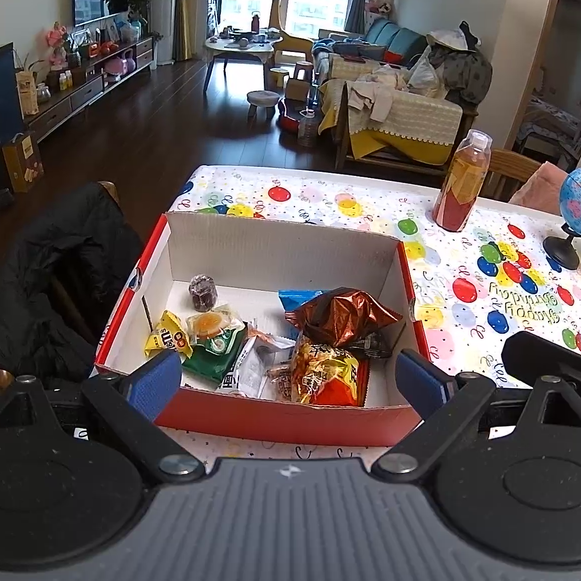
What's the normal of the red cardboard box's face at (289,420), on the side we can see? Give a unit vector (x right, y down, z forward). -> [-0.05, 0.76, -0.65]
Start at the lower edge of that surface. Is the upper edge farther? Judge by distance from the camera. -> nope
